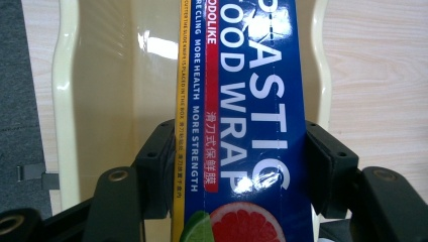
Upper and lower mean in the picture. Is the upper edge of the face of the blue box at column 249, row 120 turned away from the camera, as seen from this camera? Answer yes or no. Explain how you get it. Normal (right, down, forward): x=0.07, y=-0.22, z=-0.97
Result: yes
